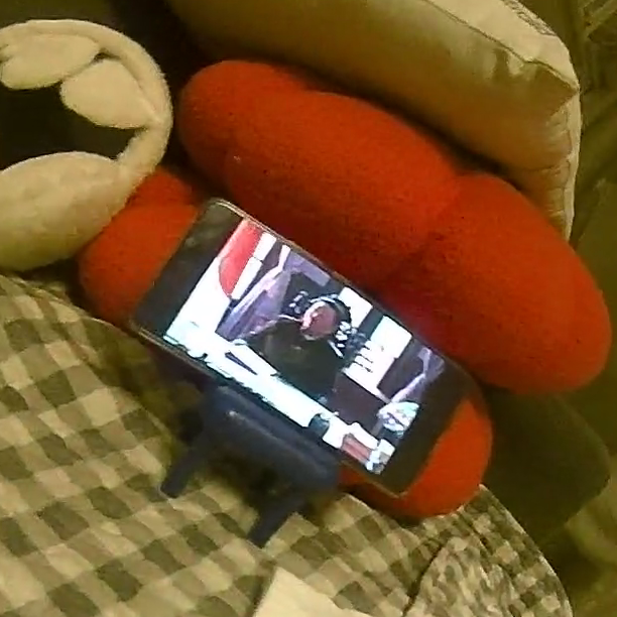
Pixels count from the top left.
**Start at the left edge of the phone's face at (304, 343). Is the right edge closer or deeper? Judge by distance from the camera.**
Deeper

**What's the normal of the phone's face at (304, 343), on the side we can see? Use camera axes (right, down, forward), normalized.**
[0.31, -0.12, -0.94]

